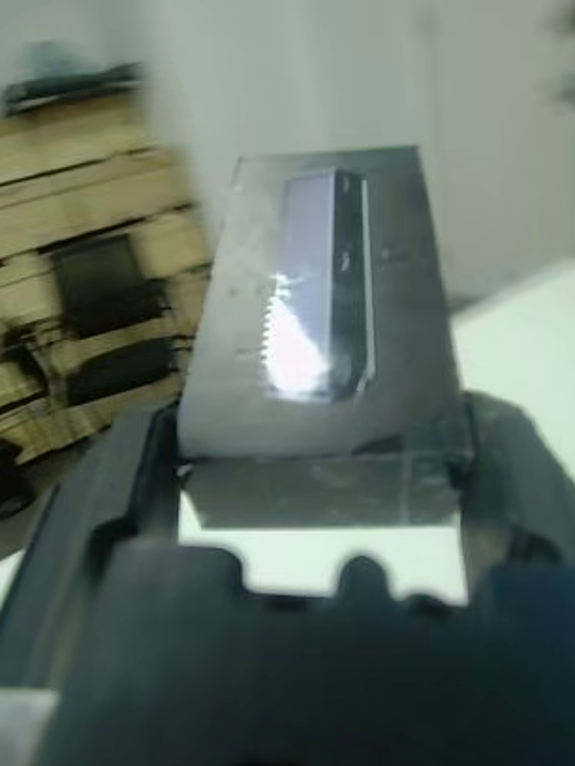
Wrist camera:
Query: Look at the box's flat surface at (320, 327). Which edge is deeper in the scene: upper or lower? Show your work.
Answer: Normal (right, down, forward): x=-0.09, y=-0.66, z=-0.74
Result: The upper edge.
